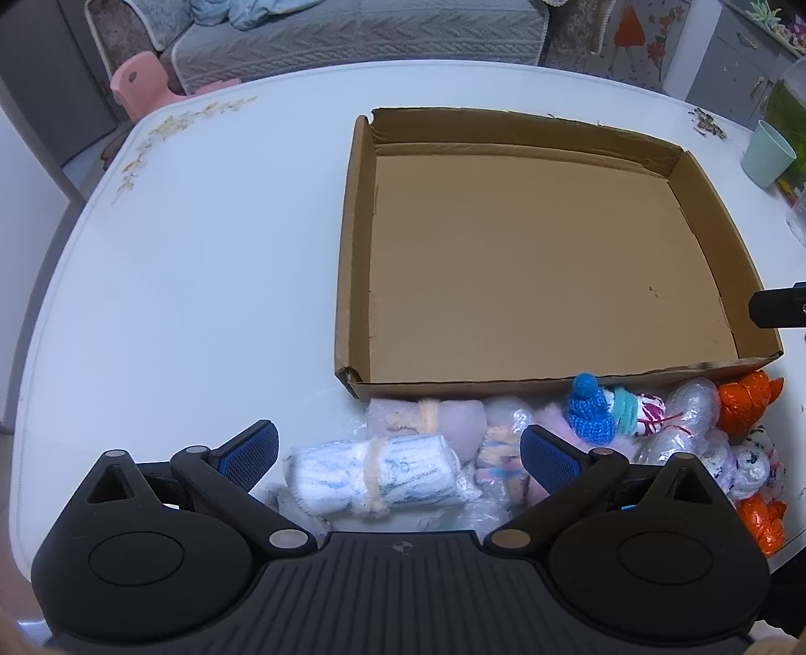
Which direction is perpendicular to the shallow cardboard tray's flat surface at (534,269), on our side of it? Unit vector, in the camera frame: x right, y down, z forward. [-0.03, -0.42, -0.91]
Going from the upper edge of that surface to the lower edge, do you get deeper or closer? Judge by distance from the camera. closer
